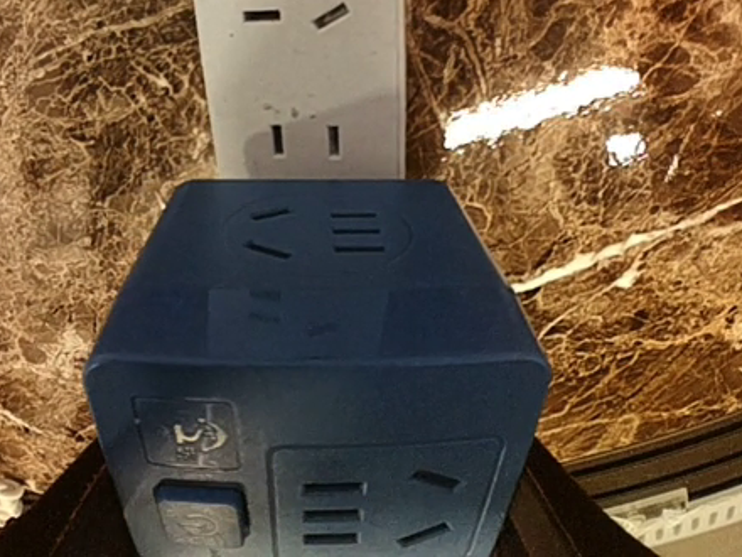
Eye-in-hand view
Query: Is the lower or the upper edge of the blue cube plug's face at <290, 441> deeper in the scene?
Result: the lower edge
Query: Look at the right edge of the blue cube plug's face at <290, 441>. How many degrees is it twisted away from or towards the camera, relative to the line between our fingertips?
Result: 1° away from the camera
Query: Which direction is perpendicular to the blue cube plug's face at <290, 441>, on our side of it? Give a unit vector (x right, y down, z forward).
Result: [0.10, 0.47, -0.87]
